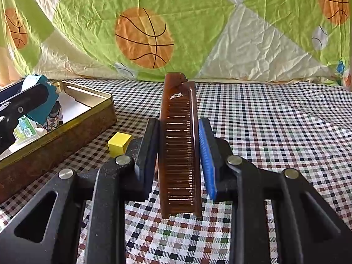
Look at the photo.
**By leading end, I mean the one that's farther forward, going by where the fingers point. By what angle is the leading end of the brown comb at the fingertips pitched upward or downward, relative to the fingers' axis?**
Upward by 39 degrees.

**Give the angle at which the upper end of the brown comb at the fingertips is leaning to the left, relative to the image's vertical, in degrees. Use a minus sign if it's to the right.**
1

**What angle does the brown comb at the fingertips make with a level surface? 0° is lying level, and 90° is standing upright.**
36 degrees.

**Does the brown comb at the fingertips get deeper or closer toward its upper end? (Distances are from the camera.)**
Deeper.

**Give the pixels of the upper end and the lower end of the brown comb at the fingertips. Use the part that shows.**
(178,72) and (180,218)

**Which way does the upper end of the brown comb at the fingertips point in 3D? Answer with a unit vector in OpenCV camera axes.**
(-0.01, -0.95, 0.32)

